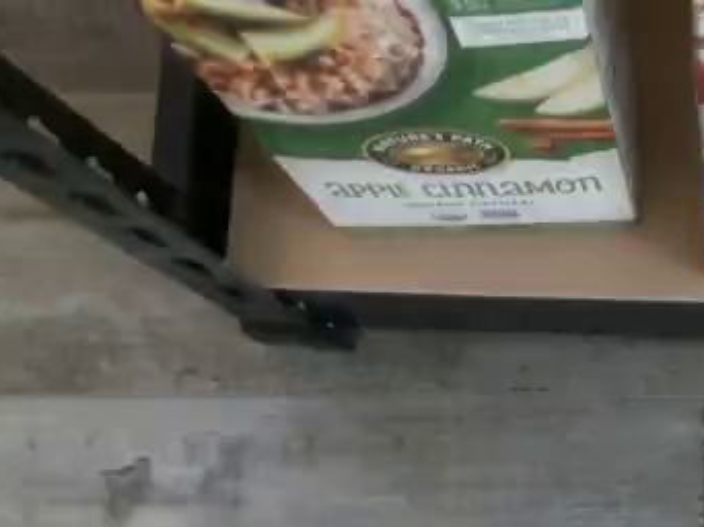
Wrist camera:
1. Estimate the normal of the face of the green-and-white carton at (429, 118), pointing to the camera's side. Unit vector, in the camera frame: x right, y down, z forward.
x=-0.05, y=0.95, z=-0.32
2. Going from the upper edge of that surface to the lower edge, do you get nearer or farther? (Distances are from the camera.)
Farther
